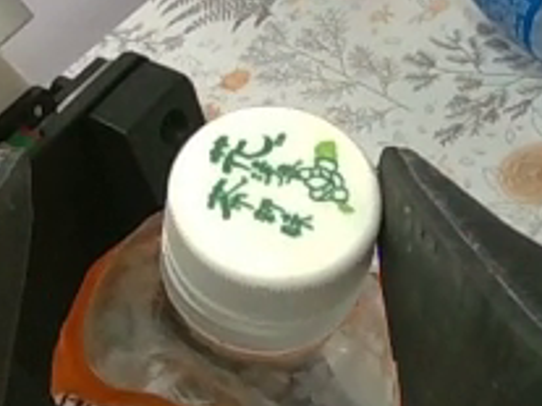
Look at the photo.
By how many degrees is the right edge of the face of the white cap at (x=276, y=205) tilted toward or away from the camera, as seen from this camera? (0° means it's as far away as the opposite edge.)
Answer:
1° away
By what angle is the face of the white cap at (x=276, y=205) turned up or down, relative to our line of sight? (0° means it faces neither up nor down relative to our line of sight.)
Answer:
30° up
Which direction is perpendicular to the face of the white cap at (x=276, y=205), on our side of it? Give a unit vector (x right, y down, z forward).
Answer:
x=0.01, y=-0.51, z=-0.86
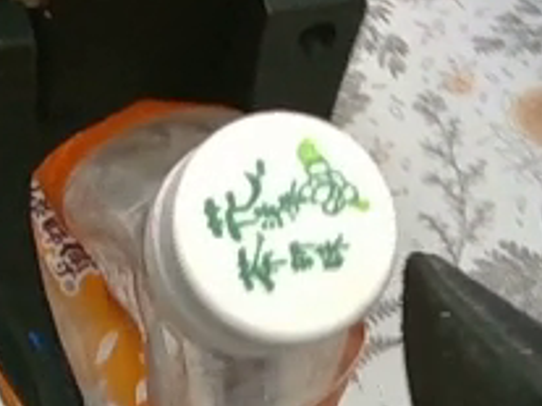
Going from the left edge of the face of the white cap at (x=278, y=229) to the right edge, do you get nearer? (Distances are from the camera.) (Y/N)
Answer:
N
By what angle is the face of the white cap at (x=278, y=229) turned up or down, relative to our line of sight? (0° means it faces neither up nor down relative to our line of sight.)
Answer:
12° up
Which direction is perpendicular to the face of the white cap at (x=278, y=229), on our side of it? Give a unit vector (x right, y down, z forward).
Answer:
x=0.23, y=-0.23, z=-0.95
